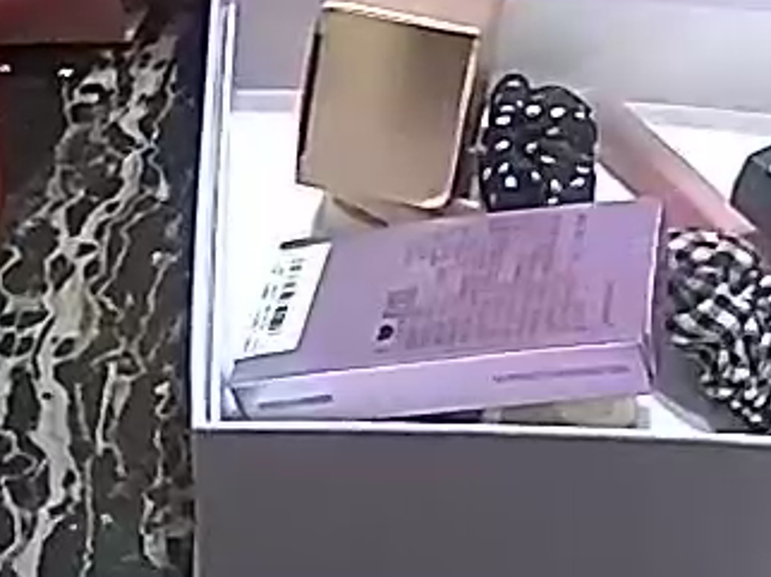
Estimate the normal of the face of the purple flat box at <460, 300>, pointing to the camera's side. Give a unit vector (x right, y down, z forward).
(-0.27, -0.73, -0.63)
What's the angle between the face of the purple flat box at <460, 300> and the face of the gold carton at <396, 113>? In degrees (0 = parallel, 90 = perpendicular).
67°
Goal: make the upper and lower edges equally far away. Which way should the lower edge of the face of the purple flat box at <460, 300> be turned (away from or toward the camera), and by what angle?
turn it 48° away from the camera
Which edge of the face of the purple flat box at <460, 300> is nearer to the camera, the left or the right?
right
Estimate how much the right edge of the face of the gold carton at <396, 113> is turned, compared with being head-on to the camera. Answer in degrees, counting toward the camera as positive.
5
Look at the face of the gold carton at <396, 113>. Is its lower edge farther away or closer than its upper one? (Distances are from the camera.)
farther away
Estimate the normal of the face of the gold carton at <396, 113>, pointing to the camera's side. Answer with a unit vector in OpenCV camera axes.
(-0.09, 0.32, -0.94)
